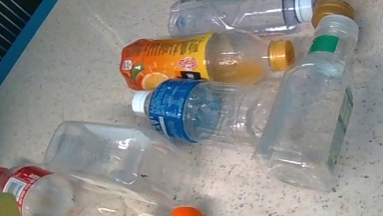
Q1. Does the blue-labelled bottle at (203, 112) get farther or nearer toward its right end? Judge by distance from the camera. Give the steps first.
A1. Ends: right (274, 120); left (132, 103)
Axis, left to right (right, down, forward): [0.83, 0.10, -0.55]
Result: Nearer.

